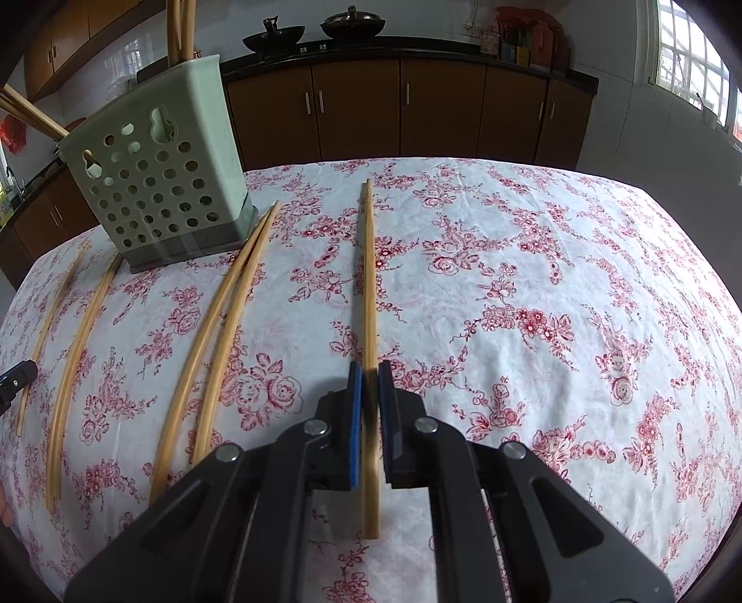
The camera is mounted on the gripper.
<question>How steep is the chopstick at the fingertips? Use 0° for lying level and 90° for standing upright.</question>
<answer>1 degree.</answer>
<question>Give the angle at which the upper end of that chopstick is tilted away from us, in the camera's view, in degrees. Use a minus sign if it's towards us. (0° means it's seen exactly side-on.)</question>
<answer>43</answer>
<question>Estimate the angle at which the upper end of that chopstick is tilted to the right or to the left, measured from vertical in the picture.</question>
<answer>0 degrees.</answer>
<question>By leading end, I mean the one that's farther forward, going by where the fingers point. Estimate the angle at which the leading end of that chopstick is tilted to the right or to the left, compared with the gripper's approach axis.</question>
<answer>0 degrees.</answer>
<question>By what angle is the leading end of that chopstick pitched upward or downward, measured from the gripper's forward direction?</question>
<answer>36 degrees upward.</answer>
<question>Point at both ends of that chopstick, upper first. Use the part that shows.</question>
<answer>(369,179) and (370,539)</answer>
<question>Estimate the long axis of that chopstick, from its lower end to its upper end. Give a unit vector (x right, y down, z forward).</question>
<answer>x=0.00, y=-0.77, z=0.63</answer>
